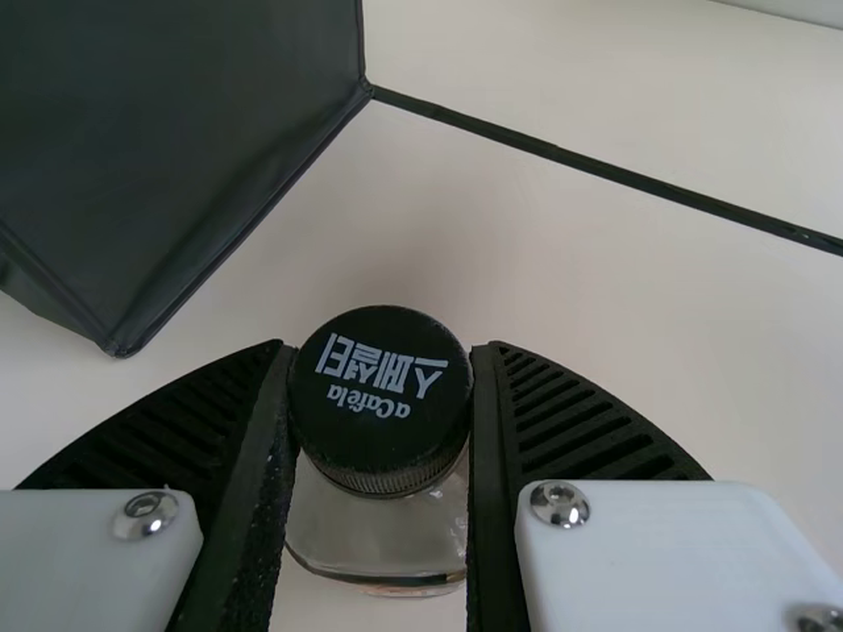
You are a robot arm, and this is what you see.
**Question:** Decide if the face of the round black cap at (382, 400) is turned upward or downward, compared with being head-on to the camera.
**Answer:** up

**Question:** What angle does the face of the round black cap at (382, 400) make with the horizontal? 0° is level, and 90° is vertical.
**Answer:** 3°

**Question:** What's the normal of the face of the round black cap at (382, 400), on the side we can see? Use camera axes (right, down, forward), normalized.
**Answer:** [-0.03, -0.55, -0.83]

